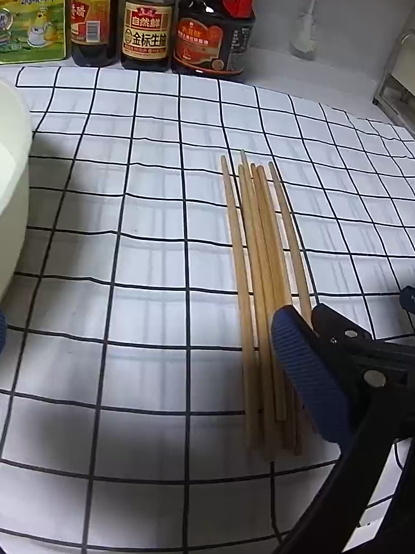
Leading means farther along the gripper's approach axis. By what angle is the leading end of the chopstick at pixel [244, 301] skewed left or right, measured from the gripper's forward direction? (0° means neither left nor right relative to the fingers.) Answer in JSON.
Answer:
{"direction": "right", "degrees": 5}
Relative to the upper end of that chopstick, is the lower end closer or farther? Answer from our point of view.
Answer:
Closer
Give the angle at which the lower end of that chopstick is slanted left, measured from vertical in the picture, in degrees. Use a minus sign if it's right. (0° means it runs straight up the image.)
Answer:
-6
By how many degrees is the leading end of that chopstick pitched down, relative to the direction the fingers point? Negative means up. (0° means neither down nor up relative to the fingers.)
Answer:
-32
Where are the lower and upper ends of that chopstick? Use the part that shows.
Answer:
[252, 446] and [222, 155]
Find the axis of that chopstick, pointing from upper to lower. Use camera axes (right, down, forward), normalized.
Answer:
[0.05, 0.85, -0.53]
